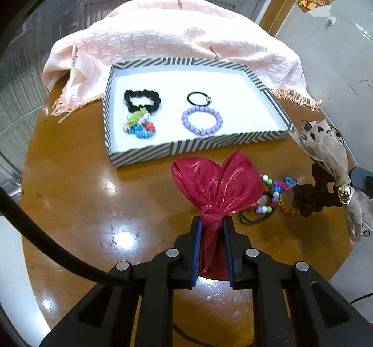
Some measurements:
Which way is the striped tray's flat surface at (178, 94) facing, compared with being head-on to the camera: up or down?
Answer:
Up
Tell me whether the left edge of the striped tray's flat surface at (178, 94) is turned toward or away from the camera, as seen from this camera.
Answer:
Toward
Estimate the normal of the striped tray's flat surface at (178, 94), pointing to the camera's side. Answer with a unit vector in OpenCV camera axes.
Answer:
[0.16, -0.41, -0.90]
